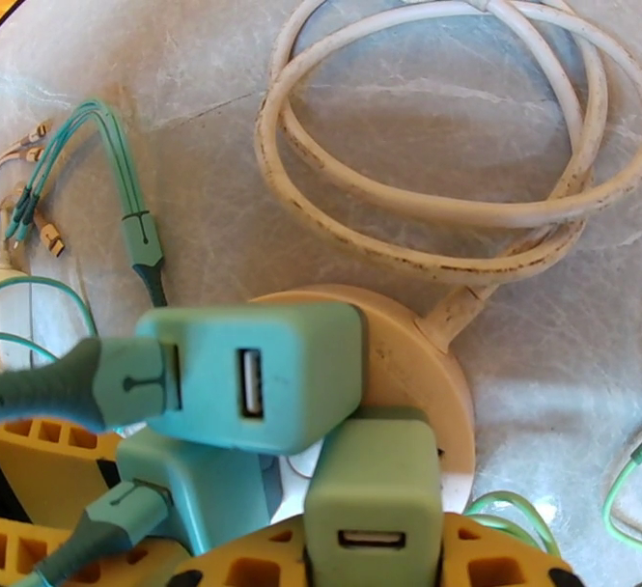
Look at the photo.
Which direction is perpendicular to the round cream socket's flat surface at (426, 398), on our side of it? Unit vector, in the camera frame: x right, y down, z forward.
[-0.23, 0.10, -0.97]
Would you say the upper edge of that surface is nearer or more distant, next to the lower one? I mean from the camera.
Nearer
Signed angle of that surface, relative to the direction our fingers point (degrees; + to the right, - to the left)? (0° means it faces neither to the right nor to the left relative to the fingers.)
-6
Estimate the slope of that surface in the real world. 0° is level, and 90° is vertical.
6°
